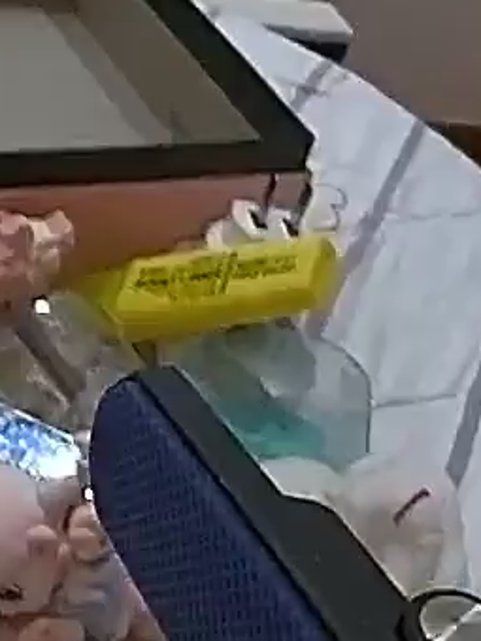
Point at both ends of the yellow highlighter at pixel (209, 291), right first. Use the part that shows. (341, 269) and (76, 310)
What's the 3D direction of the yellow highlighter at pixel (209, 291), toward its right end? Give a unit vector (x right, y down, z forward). (0.82, -0.08, -0.57)
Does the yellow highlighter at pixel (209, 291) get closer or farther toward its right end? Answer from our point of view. closer
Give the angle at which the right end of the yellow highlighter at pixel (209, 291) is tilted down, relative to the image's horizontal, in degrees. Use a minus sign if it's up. -9
